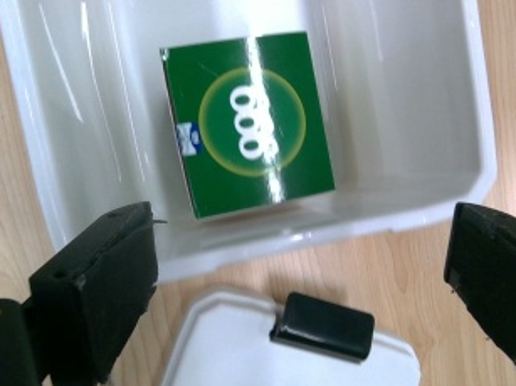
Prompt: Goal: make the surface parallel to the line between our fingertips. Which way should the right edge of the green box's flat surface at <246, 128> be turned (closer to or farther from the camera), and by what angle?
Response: turn it 9 degrees closer to the camera

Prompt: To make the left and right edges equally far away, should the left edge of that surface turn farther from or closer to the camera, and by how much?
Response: turn it 6 degrees farther from the camera

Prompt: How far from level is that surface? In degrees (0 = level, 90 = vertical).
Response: 1 degree

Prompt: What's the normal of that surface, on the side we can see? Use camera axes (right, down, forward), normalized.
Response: x=0.13, y=0.00, z=-0.99

